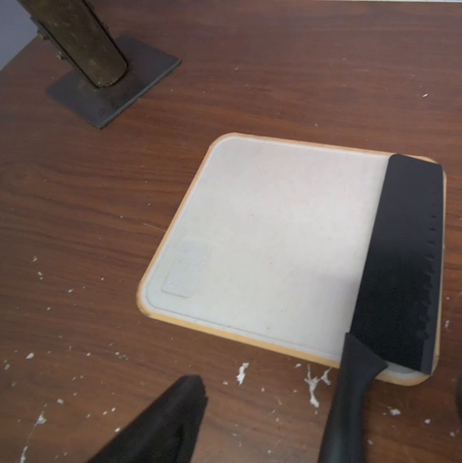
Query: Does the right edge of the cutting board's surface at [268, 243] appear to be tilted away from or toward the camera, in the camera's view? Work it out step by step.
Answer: Normal (right, down, forward): (-0.36, -0.46, -0.81)
Result: Toward
